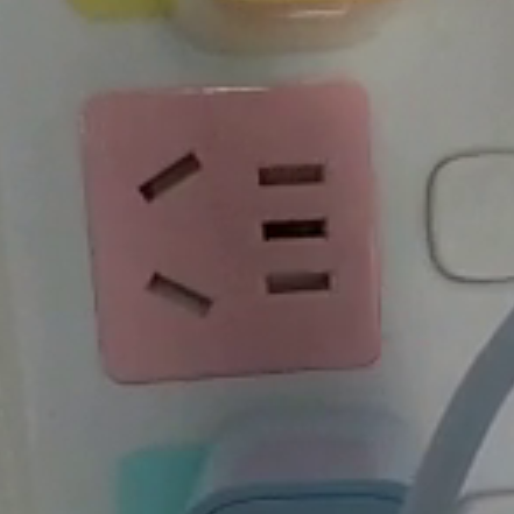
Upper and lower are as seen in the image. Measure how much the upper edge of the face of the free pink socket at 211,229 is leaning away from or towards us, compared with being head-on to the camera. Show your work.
Normal (right, down, forward): x=0.01, y=0.00, z=-1.00
Result: away from us by 1°
